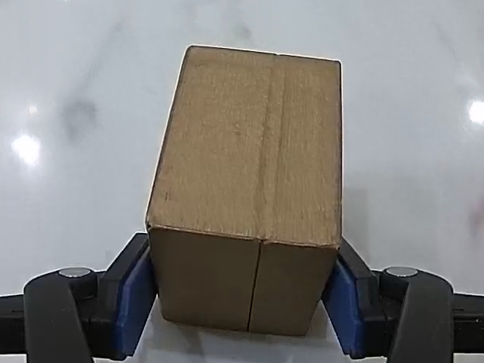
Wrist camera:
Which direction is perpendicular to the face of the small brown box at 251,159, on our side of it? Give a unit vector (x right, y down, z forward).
[0.05, -0.54, -0.84]

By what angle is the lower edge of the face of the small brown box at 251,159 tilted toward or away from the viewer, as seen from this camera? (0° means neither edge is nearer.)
Toward the viewer by 35 degrees.

